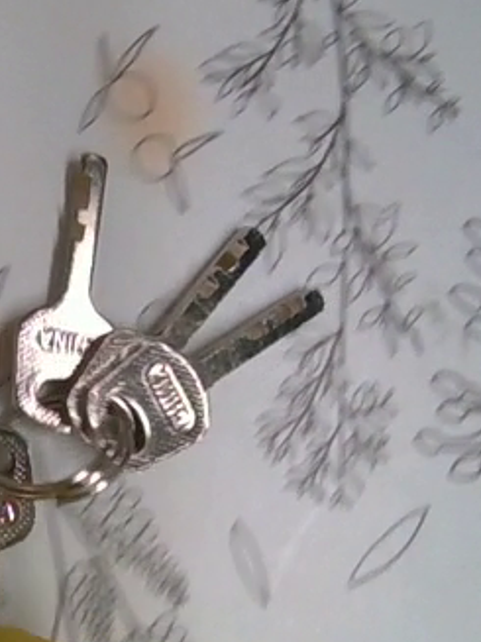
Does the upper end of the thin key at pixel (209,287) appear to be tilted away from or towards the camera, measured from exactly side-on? away
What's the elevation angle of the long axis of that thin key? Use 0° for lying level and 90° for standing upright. 2 degrees
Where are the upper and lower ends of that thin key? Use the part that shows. (258,231) and (163,341)
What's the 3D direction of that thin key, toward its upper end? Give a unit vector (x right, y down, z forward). x=0.58, y=-0.72, z=0.37
